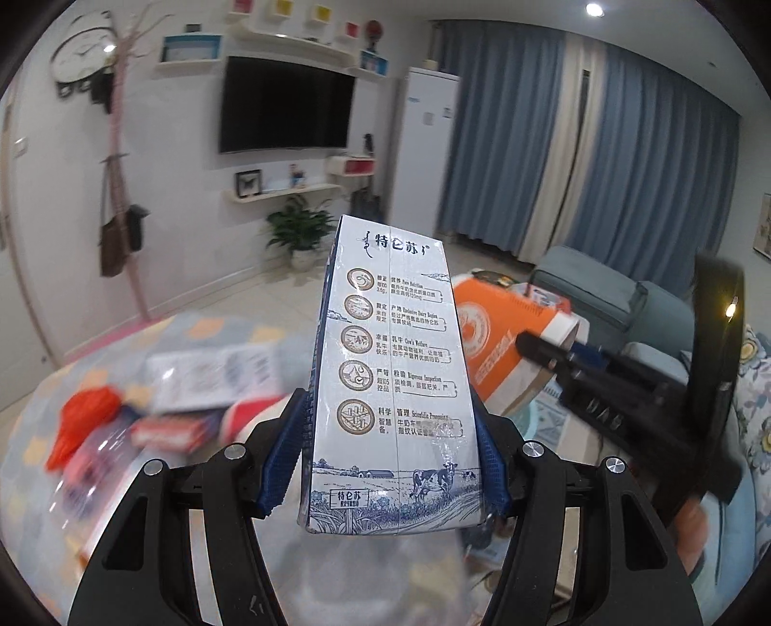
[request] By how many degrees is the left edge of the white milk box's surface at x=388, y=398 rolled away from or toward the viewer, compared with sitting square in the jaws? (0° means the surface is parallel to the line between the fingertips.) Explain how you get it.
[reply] Normal (right, down, forward): (0.29, -0.55, -0.78)
Line between the fingertips: (1.00, 0.01, 0.01)
Result: Toward the viewer by 16 degrees
